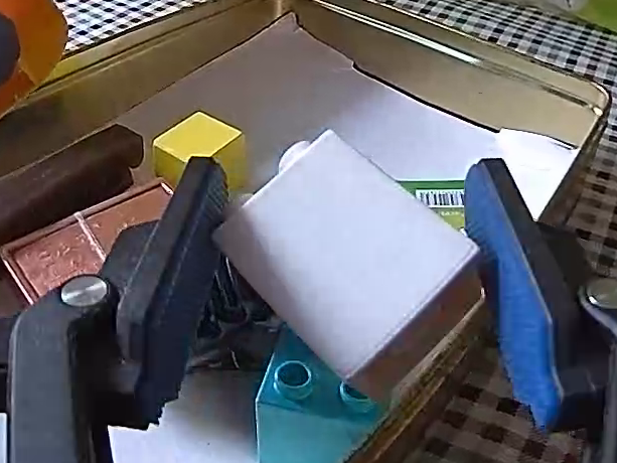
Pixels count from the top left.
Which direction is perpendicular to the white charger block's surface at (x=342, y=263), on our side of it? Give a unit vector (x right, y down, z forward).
(-0.26, -0.34, -0.90)
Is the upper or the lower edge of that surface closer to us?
the lower edge
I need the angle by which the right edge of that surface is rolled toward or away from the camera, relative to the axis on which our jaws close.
13 degrees toward the camera
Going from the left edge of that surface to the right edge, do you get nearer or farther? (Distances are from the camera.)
nearer
